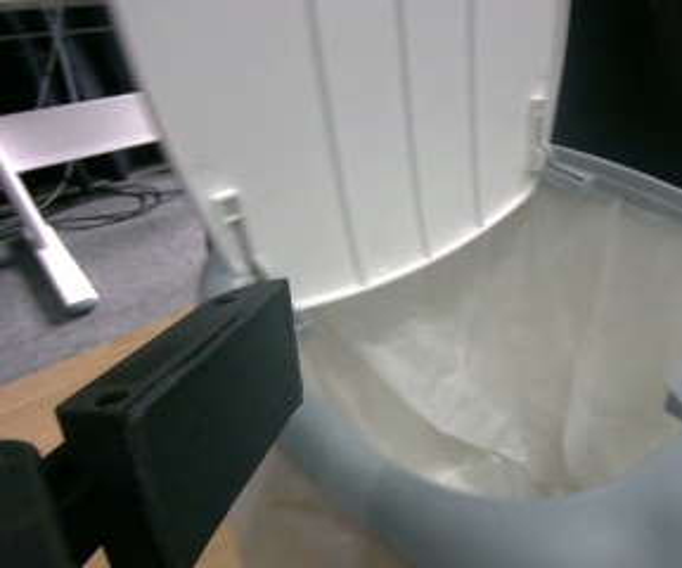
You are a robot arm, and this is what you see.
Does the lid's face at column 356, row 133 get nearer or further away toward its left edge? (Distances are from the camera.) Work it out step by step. Normal (right, down, forward): x=0.53, y=0.38, z=-0.76
Result: Nearer.
